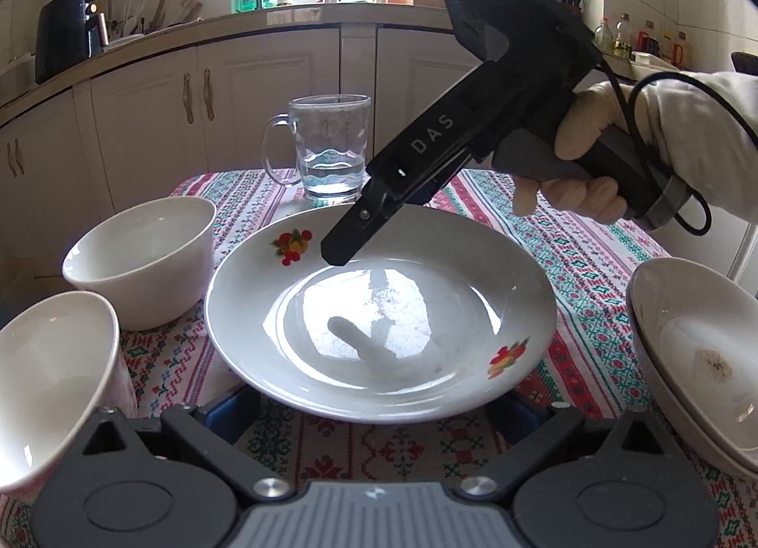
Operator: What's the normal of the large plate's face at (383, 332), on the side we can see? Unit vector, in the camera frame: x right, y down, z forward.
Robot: x=-0.02, y=-0.82, z=-0.58
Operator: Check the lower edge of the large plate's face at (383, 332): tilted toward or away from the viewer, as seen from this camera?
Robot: Toward the viewer
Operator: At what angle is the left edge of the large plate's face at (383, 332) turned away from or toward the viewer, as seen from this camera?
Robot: Away from the viewer by 1°
